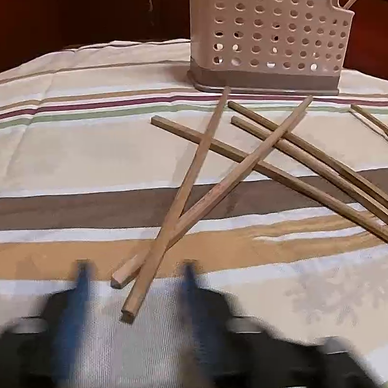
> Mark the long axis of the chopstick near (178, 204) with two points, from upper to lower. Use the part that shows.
(228, 86) and (124, 319)
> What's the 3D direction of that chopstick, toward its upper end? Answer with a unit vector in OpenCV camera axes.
(0.26, -0.64, 0.72)
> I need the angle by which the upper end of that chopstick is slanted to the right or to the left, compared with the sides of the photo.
24 deg right
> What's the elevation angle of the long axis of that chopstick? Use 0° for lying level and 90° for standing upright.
0 deg
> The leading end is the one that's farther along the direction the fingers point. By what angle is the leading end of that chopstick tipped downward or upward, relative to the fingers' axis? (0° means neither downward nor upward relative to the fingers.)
29 deg up
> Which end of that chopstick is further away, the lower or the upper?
upper
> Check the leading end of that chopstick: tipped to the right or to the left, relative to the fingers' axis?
right
